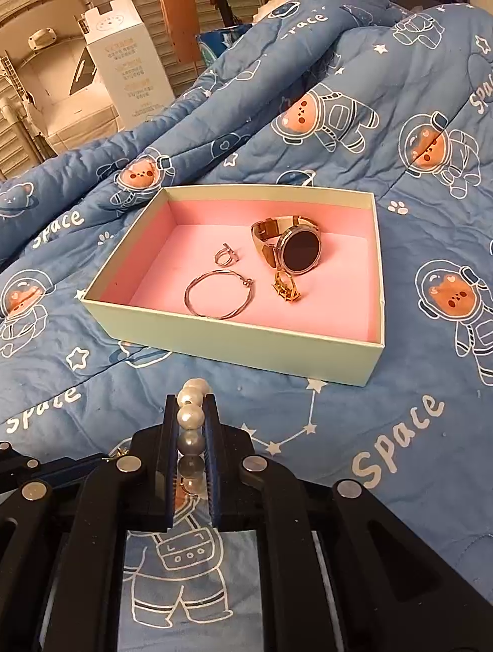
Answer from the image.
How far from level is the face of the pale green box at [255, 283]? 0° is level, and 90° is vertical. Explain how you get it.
Normal (right, down, forward): x=-0.12, y=-0.55, z=-0.82
Up: x=-0.13, y=-0.58, z=-0.81
Result: 2 deg
